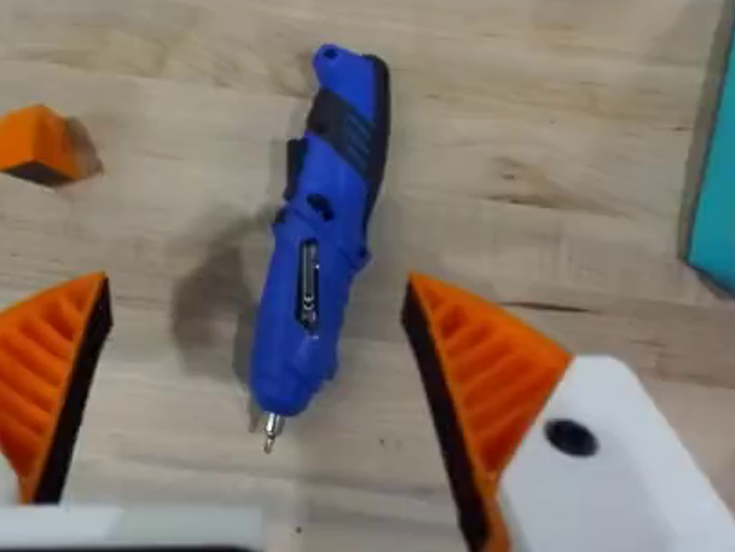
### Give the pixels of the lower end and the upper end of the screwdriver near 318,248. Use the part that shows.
272,441 and 365,51

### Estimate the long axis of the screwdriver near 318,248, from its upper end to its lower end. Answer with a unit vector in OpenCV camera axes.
(-0.23, 0.97, -0.06)

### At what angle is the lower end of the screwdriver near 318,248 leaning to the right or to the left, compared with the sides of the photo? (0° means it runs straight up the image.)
13 degrees to the left

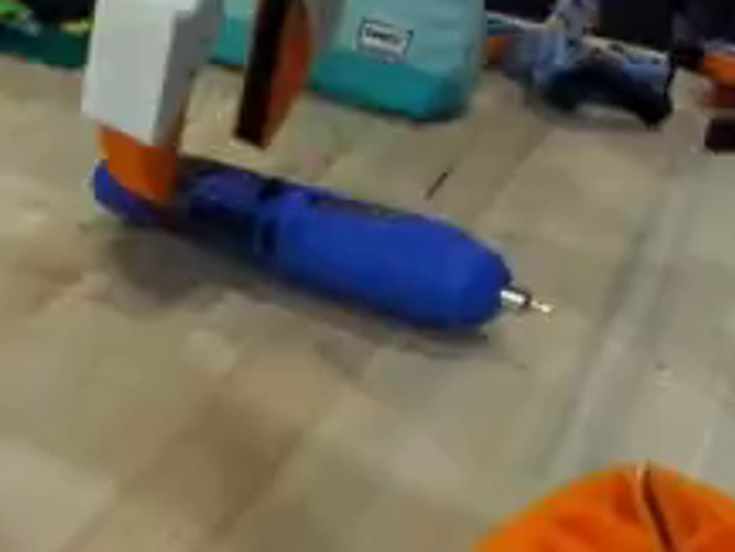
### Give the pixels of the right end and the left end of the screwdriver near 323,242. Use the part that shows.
545,314 and 96,169

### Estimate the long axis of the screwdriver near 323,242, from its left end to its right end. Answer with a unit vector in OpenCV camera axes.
(0.89, 0.29, -0.35)

